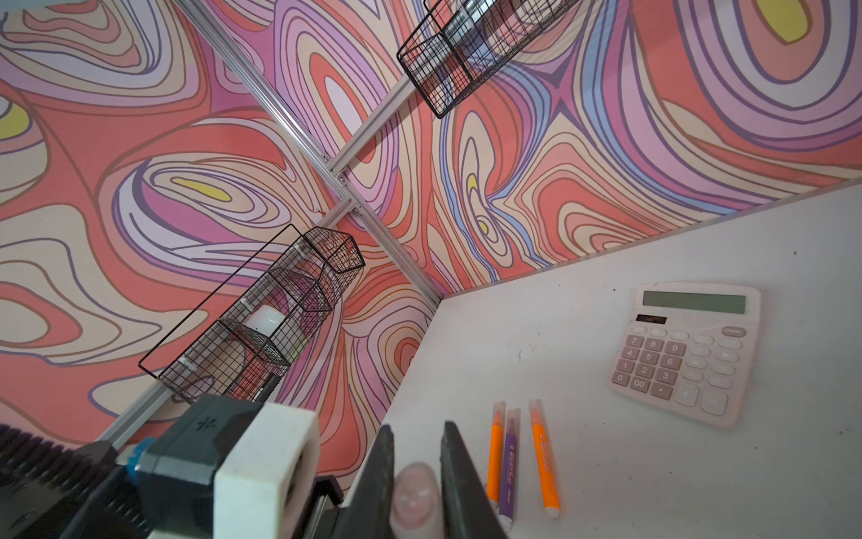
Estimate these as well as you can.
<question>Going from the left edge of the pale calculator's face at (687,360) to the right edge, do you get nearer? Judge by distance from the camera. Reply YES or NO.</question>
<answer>YES</answer>
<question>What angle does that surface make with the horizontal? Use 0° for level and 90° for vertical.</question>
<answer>8 degrees</answer>
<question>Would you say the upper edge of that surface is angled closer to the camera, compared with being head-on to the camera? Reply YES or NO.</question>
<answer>NO</answer>
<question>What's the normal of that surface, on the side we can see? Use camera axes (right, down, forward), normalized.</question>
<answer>x=-0.70, y=-0.61, z=-0.39</answer>
